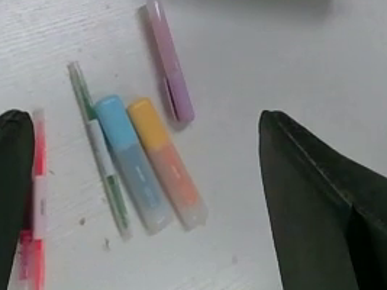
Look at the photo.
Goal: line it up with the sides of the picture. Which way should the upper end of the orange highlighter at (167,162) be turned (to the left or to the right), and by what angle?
turn it right by 27°
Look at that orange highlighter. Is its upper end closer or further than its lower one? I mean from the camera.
closer
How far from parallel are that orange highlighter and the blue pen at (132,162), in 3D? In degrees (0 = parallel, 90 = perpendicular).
2°
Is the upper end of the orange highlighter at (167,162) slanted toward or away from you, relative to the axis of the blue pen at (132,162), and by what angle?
0°
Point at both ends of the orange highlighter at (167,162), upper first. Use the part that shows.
(136,100) and (198,225)
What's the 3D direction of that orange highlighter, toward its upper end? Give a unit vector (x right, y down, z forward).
(-0.44, -0.87, -0.22)
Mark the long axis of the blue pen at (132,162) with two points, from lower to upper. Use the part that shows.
(163,229) and (103,98)
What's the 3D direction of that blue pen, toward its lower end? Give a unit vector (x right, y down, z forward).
(0.40, 0.89, 0.21)
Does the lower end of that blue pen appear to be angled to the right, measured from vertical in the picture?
yes
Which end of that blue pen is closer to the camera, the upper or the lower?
upper
